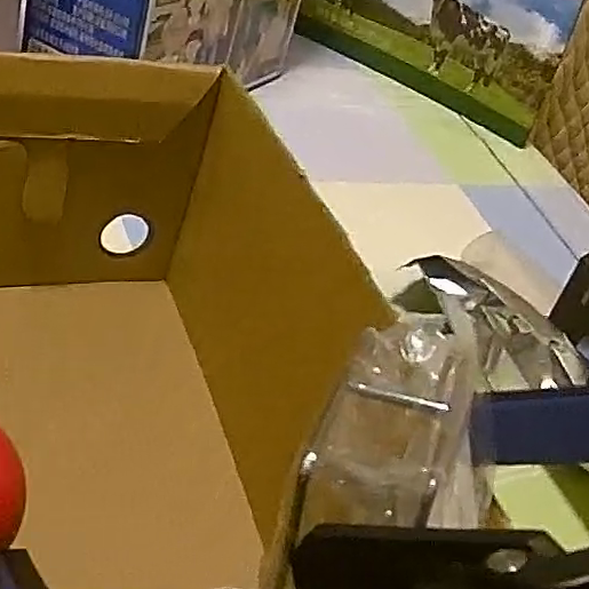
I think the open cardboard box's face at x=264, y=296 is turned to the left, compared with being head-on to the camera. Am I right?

yes

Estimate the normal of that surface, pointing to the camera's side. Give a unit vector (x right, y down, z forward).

(-0.87, 0.02, -0.50)

